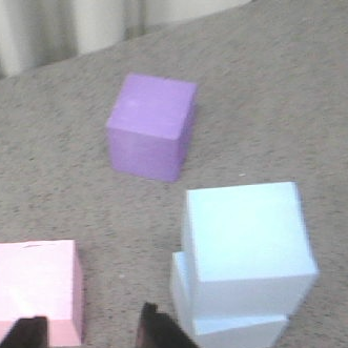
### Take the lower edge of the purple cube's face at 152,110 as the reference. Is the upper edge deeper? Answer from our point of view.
Yes

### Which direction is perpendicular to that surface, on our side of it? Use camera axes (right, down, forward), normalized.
[0.03, -0.59, -0.81]

